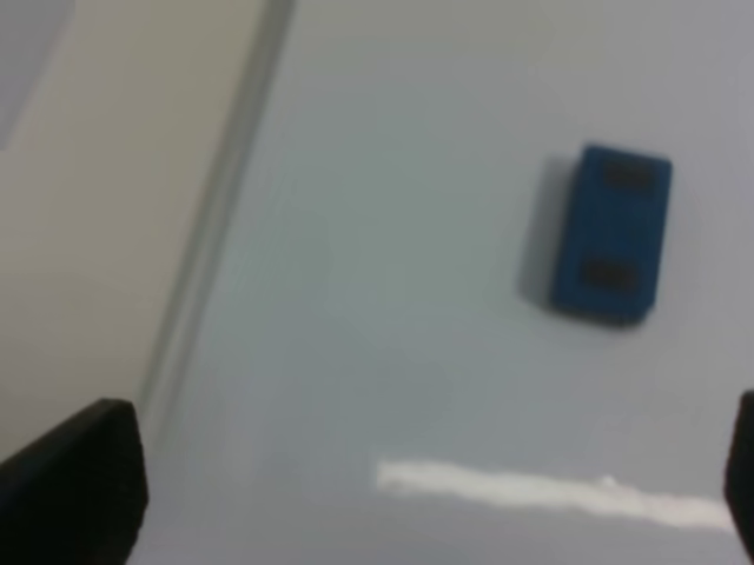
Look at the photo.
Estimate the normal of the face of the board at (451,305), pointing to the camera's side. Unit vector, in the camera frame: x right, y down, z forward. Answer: (-0.04, -0.34, -0.94)
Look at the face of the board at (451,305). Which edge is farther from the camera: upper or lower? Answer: Upper.
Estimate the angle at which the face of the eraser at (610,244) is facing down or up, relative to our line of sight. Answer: 22 degrees up.
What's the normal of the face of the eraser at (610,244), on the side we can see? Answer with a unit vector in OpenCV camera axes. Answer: (-0.09, -0.32, -0.94)
